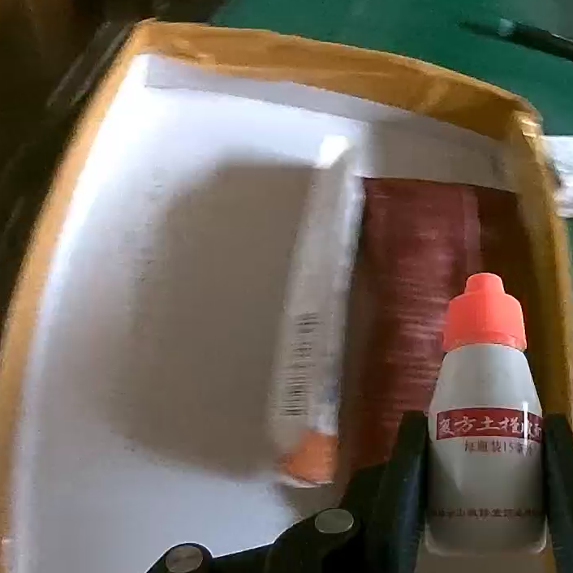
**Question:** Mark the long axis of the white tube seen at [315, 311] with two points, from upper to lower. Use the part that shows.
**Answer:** [346, 137] and [298, 487]

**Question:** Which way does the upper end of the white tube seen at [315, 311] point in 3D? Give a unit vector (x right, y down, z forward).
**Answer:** [0.16, -0.87, 0.46]

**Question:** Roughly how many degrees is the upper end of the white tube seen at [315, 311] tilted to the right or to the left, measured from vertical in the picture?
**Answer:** 8° to the right

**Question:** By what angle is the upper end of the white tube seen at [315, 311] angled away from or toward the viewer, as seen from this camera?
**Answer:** 29° away from the viewer

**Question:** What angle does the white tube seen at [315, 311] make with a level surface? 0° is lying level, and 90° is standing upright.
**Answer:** 4°

